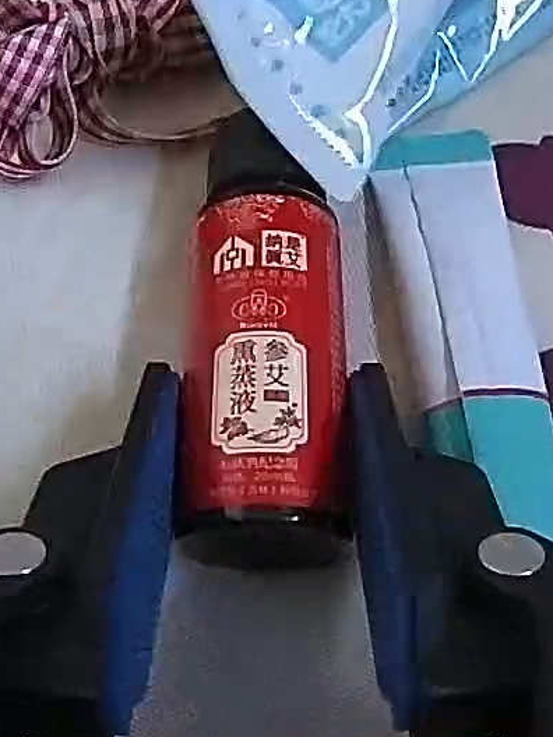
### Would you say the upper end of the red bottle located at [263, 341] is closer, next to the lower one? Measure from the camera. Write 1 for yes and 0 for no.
0

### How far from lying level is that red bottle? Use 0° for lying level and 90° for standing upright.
1°

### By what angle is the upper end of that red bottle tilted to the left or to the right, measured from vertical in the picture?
0°

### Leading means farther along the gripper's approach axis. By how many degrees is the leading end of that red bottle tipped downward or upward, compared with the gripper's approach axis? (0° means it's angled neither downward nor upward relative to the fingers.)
37° up

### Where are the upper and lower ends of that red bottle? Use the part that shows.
[265, 112] and [261, 568]

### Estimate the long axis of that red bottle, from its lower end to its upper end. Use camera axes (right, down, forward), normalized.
[0.00, -0.90, 0.43]

